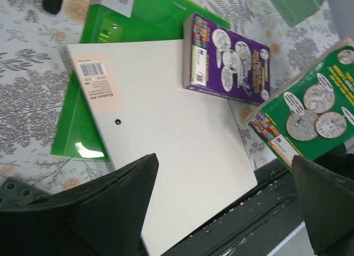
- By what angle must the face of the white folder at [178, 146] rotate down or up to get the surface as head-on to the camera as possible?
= Turn it down by 6 degrees.
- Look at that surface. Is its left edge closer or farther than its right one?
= Closer.
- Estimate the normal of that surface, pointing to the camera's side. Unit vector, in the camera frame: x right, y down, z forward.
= (0.46, -0.16, -0.87)
